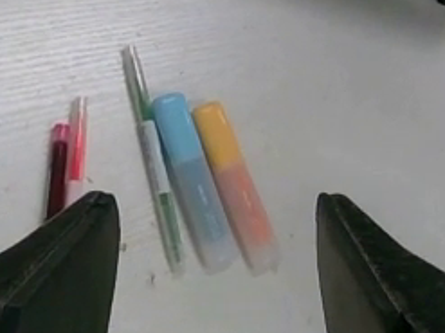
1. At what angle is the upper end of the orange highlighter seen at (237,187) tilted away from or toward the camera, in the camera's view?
9° toward the camera
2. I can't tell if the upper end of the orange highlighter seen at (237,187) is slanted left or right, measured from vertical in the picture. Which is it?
left
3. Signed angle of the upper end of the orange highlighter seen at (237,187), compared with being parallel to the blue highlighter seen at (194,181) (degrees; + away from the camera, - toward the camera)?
-1
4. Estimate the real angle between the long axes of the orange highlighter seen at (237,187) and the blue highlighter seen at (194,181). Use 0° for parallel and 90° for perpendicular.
4°
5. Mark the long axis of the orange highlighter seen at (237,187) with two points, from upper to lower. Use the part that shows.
(204,105) and (270,270)
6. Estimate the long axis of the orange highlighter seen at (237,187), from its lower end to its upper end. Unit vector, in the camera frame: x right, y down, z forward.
[-0.37, -0.92, -0.12]
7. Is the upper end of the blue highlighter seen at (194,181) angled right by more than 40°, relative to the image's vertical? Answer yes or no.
no
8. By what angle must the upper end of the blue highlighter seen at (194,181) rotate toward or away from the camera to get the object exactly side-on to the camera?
turn it 6° away from the camera
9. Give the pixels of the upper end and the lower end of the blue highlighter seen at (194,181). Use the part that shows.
(166,94) and (223,269)
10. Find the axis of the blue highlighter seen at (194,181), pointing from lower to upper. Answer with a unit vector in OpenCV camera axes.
[-0.31, -0.95, -0.10]
